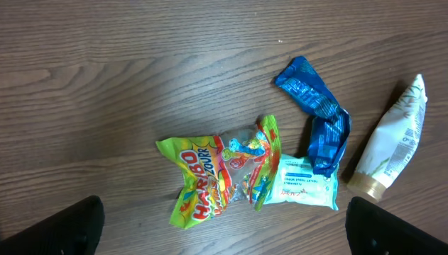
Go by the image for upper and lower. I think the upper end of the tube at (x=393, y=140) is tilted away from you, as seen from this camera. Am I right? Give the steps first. Ends: upper (x=427, y=76); lower (x=364, y=196)
Axis, lower to upper (right, down, forward): x=0.51, y=-0.85, z=0.09
Result: yes
